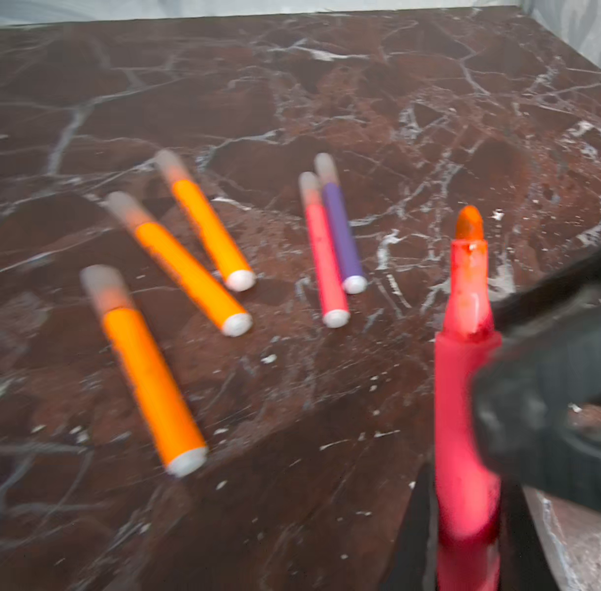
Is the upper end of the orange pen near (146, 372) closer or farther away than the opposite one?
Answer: Farther away.
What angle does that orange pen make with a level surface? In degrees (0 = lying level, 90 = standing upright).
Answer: 1 deg.
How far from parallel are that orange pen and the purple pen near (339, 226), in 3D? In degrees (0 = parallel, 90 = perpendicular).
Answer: 21 deg.
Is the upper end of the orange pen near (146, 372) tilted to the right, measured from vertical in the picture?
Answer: No.
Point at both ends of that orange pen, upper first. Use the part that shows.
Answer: (93, 265) and (194, 470)
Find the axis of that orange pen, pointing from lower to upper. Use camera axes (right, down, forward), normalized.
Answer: (-0.47, -0.68, 0.56)
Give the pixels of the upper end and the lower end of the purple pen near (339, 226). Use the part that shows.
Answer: (321, 153) and (356, 293)
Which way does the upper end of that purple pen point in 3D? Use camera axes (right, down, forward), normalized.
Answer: (-0.12, -0.81, 0.57)
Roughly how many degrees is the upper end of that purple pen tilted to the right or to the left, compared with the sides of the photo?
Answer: To the left by 14 deg.
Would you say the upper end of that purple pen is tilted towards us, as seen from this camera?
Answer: No.
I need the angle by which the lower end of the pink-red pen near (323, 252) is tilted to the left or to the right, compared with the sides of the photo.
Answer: To the right by 12 deg.
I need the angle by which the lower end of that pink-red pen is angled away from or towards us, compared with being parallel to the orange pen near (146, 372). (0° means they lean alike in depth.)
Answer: Towards us by 3 deg.
